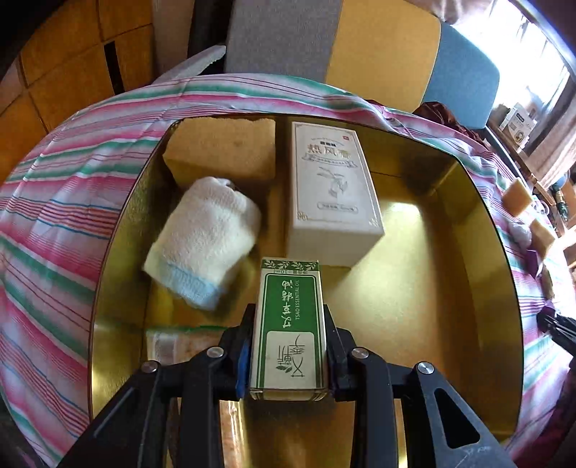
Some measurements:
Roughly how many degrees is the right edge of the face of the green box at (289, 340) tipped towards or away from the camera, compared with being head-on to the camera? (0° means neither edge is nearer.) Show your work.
Normal (right, down, forward): x=0.02, y=-0.72, z=-0.70
Result: away by 2°

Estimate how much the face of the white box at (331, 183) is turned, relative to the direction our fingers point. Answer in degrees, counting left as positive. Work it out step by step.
Normal (right, down, forward): x=0.11, y=-0.48, z=-0.87
Fingers: x=-0.02, y=-0.19, z=0.98
Result: -7

